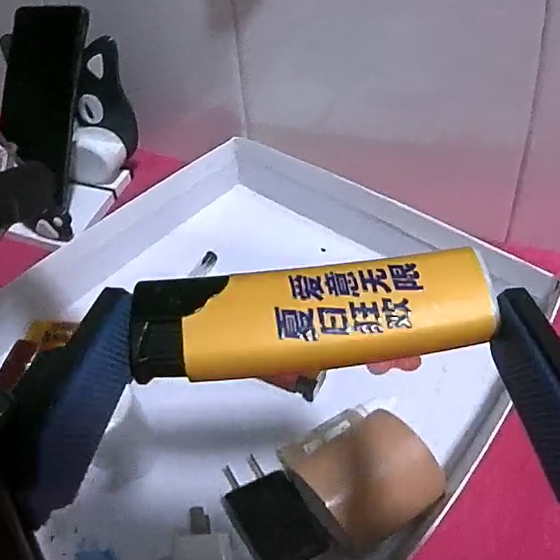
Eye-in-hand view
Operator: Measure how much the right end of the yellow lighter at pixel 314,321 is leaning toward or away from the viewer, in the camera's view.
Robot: 4° away from the viewer
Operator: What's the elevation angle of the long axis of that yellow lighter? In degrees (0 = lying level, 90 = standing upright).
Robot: 1°
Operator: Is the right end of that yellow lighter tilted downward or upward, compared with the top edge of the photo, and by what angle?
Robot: 7° upward
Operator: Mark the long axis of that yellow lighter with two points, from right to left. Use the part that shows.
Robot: 494,291 and 132,338
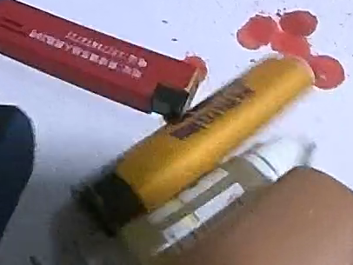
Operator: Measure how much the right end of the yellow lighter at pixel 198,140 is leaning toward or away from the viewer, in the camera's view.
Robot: 22° away from the viewer
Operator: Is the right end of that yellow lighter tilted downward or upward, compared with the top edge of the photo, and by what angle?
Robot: 37° upward
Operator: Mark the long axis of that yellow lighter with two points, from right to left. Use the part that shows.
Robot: 302,59 and 90,216
